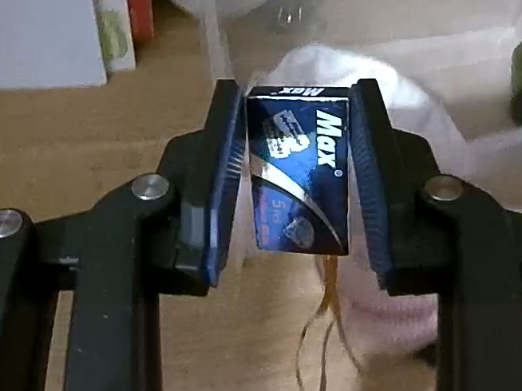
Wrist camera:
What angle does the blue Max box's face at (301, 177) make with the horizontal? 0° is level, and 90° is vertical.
54 deg
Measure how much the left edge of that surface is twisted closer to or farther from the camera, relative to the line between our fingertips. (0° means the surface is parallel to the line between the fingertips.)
5 deg farther from the camera
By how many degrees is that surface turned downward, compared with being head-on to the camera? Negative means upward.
20
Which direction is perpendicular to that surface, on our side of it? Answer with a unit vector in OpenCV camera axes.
(-0.15, 0.37, -0.92)
